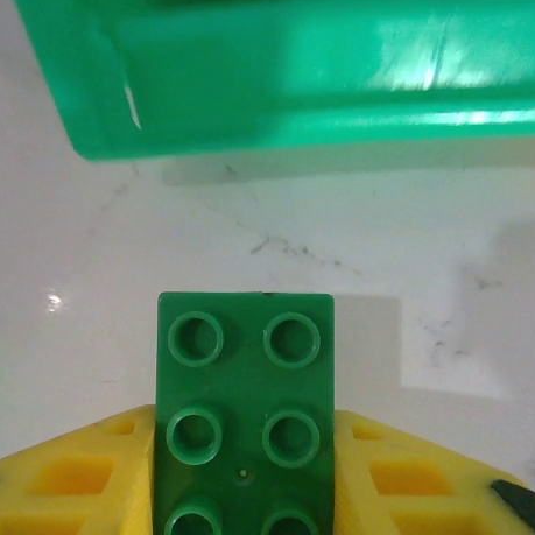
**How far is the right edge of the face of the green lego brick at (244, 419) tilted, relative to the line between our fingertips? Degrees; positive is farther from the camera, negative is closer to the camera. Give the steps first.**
Normal (right, down, forward): x=0.01, y=-0.08, z=-1.00
Line between the fingertips: x=1.00, y=0.00, z=0.05
Result: -2

